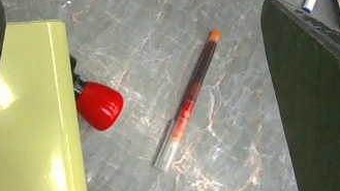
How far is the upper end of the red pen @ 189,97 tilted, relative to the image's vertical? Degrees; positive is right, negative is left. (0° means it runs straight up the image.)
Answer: 22
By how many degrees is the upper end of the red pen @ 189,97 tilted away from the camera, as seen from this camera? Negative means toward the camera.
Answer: 13
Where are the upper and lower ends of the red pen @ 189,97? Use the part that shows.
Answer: 217,30 and 159,169
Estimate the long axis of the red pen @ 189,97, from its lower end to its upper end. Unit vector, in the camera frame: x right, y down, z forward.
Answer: (0.41, -0.89, 0.21)
